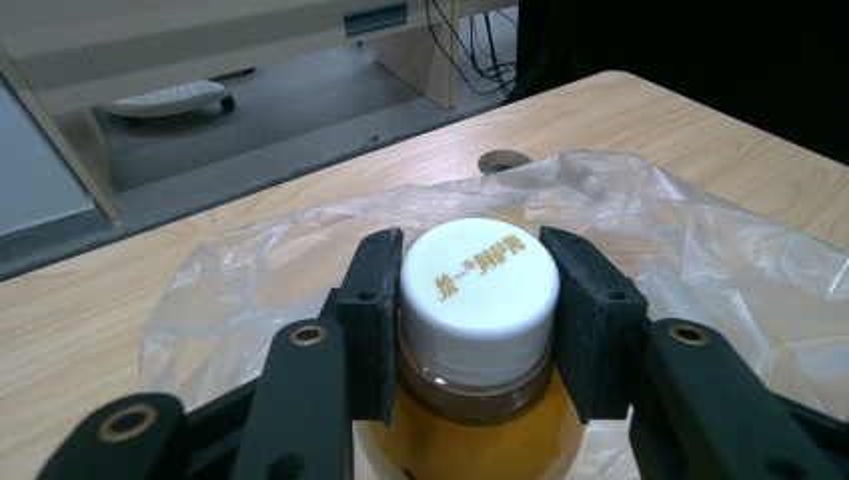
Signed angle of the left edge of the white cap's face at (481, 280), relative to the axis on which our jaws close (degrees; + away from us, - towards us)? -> 0
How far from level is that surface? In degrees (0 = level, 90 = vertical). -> 5°
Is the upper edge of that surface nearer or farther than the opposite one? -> farther
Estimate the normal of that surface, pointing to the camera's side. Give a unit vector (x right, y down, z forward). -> (0.00, -0.77, -0.64)
